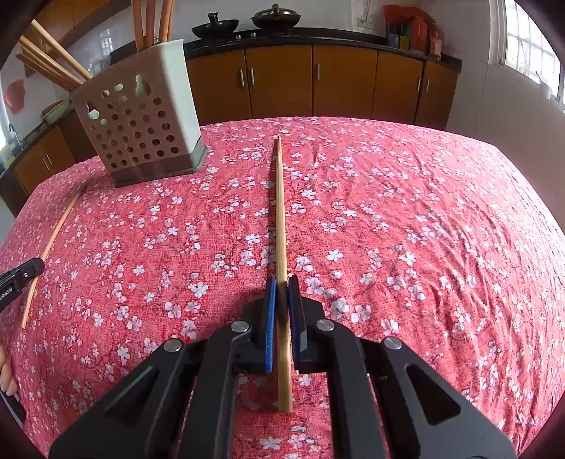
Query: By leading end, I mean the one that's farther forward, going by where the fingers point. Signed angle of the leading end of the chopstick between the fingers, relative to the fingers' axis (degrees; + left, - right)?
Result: 1
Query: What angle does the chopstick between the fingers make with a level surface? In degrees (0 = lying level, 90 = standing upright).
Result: 0 degrees
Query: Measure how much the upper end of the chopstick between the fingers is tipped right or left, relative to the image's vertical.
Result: left by 1 degree
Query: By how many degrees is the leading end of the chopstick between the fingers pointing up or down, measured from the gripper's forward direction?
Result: up by 34 degrees
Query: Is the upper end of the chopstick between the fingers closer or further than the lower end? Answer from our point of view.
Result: further
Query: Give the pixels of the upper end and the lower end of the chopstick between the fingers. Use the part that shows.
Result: (x=279, y=136) and (x=284, y=412)
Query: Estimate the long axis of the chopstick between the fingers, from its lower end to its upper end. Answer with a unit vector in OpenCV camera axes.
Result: x=-0.02, y=-0.76, z=0.65
